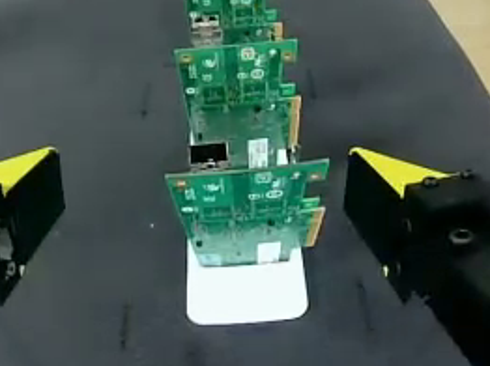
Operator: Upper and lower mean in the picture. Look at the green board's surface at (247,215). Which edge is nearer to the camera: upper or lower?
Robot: the upper edge
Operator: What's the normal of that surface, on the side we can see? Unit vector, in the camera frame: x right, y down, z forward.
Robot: x=0.07, y=0.86, z=-0.51
